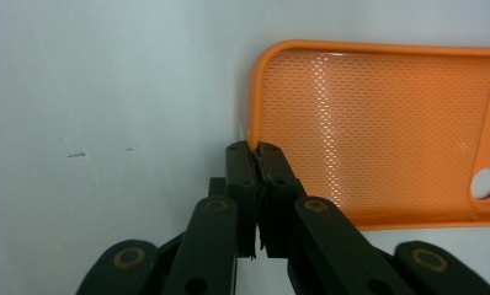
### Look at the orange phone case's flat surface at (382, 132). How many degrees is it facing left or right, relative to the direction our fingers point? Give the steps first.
Normal (right, down, forward): [0.19, 0.23, -0.96]
Fingers: [-0.06, -0.30, 0.95]
Result: right by 7 deg

